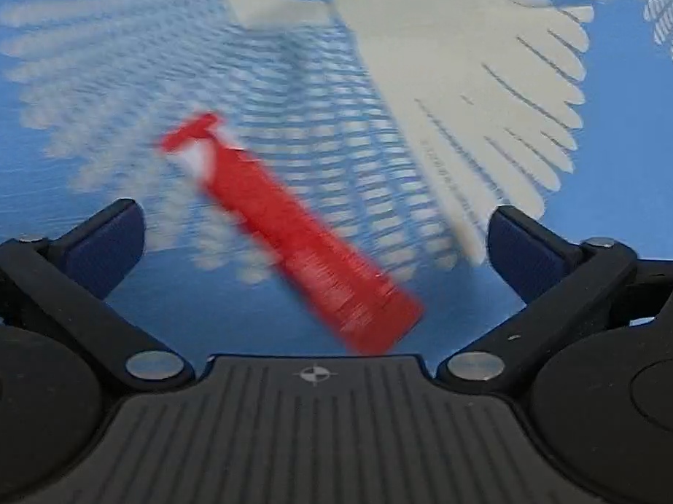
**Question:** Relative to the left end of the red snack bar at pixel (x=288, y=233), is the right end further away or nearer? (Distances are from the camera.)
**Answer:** nearer

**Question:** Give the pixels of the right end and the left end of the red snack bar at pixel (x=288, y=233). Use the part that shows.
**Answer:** (x=402, y=340) and (x=179, y=120)

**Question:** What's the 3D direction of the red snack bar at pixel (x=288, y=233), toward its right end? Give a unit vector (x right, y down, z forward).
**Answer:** (0.70, 0.67, -0.23)

